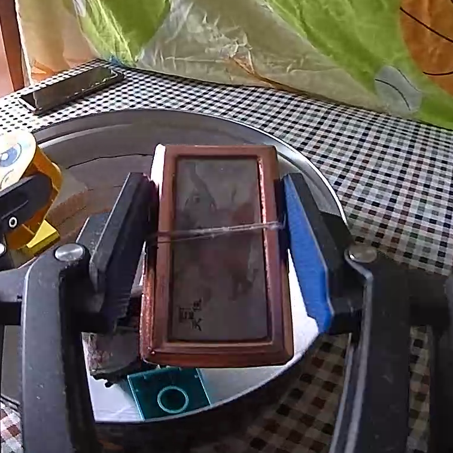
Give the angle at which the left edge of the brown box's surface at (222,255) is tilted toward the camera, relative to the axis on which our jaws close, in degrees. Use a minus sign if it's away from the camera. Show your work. Normal (right, down, forward): (0.05, -0.36, -0.93)
Line between the fingertips: (1.00, -0.01, 0.04)
Result: 1
